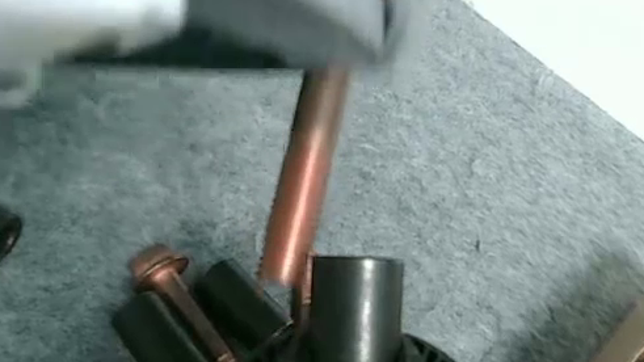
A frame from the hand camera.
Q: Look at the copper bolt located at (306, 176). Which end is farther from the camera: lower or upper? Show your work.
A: Ends: upper (333, 66); lower (279, 284)
Axis, lower to upper (right, down, forward): x=0.23, y=-0.93, z=0.27
Result: The upper end.
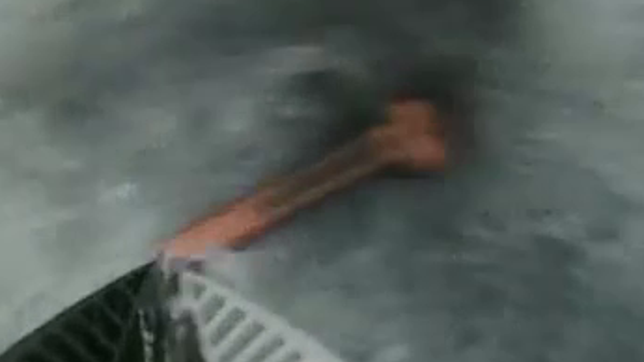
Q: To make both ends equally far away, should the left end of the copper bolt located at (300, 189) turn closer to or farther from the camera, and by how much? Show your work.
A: Ends: left (161, 256); right (443, 119)
Axis, right to left (right, down, forward): x=-0.87, y=0.43, z=0.23
Result: Turn it closer to the camera by 15 deg.
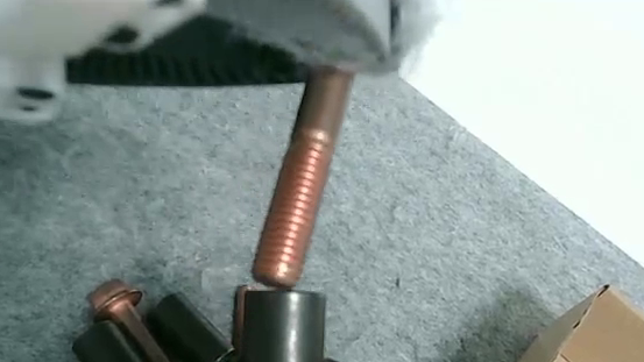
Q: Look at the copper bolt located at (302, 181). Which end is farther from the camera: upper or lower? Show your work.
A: Ends: upper (334, 69); lower (271, 286)
Axis, lower to upper (right, down, forward): x=0.27, y=-0.94, z=0.21
Result: The upper end.
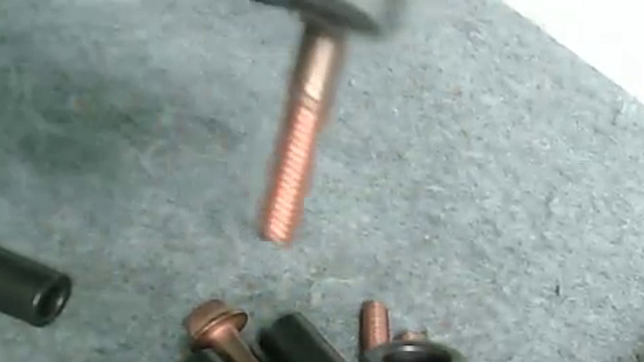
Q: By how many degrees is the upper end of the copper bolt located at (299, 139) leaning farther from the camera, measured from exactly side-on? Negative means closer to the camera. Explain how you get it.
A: Ends: upper (327, 30); lower (274, 241)
Axis, lower to upper (right, down, forward): x=0.28, y=-0.96, z=0.05
Result: 6
